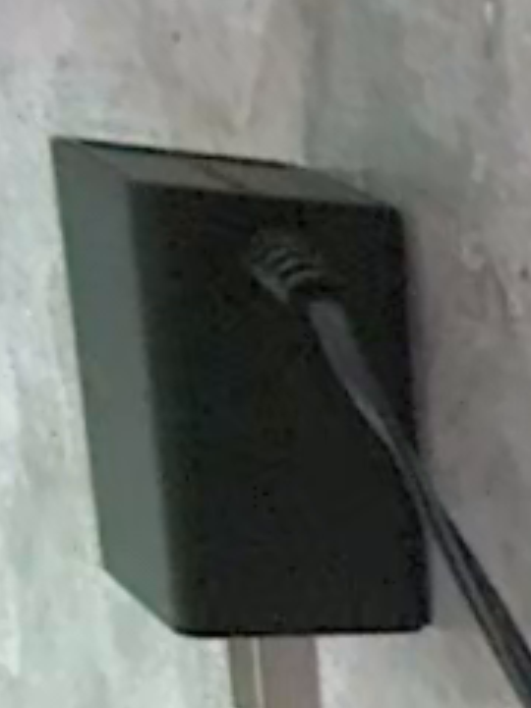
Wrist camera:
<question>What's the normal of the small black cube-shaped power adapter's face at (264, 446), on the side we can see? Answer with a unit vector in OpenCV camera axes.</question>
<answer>[0.10, 0.15, -0.98]</answer>
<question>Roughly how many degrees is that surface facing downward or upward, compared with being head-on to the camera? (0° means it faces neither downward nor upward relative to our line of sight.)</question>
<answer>Downward by 10°</answer>
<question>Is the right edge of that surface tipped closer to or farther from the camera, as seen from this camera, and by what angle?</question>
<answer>Farther from the camera by 6°</answer>
